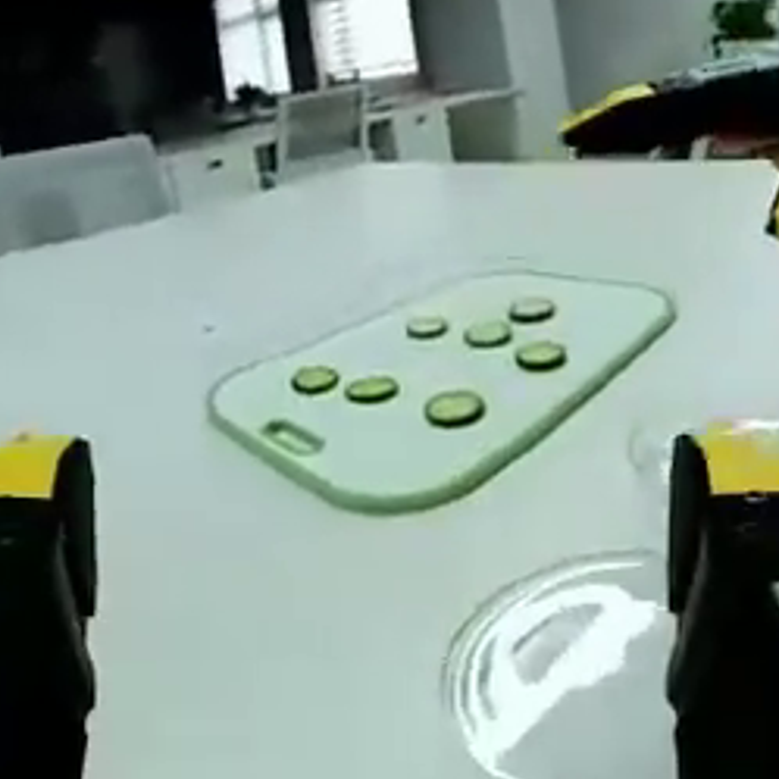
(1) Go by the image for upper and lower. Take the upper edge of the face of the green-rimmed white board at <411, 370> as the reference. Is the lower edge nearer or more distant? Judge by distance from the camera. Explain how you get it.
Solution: Normal (right, down, forward): x=-0.14, y=-0.88, z=-0.46
Result: Nearer
